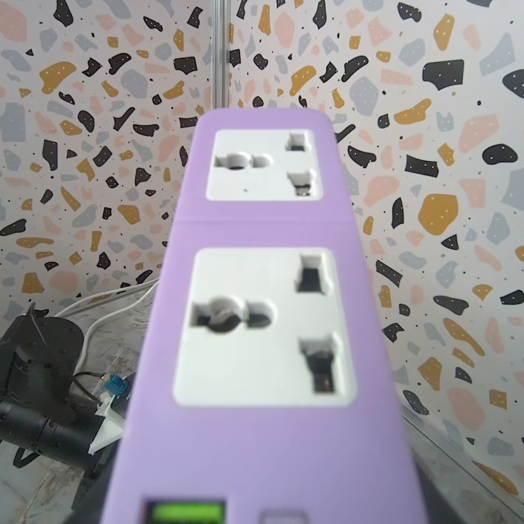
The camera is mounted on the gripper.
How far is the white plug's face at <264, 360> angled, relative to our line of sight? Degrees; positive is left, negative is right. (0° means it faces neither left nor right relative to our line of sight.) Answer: -1
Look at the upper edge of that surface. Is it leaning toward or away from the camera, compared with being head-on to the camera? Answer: away from the camera
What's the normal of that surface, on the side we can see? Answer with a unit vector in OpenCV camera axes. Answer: x=0.01, y=-0.57, z=-0.82
